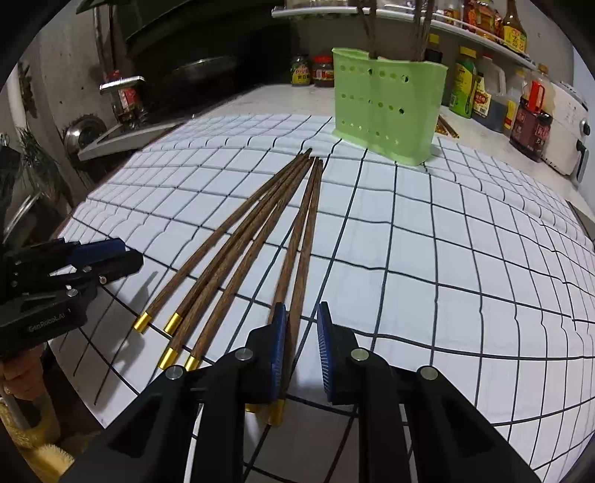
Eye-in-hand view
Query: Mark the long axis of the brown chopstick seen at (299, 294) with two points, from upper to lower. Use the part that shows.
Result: (320, 160) and (276, 427)
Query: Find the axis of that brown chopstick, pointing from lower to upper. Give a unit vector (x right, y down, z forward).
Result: [0.15, -0.74, 0.66]
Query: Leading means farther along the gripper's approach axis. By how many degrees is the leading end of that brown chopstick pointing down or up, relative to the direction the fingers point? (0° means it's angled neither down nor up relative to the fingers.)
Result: 36° up
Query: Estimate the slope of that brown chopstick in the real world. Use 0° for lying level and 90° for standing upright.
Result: 0°
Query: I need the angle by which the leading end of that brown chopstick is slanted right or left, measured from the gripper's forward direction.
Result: 10° right
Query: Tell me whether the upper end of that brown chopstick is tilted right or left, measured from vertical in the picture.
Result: right
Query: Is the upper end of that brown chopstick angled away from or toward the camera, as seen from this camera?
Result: away
